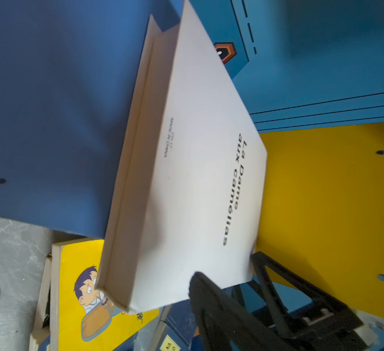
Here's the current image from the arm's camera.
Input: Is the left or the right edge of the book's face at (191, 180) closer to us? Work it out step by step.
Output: Normal (right, down, forward): x=0.91, y=0.05, z=-0.40
Result: The left edge.
